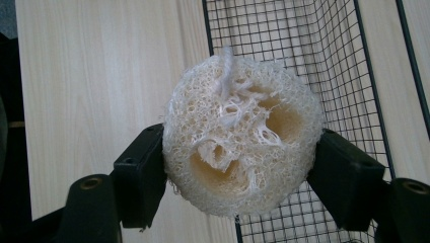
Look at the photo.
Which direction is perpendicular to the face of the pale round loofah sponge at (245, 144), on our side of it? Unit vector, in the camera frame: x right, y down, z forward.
x=0.08, y=0.14, z=-0.99

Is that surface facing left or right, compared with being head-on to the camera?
Right

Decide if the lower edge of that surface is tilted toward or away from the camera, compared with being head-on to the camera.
Away

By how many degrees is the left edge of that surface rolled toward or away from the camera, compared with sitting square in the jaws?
Toward by 4 deg

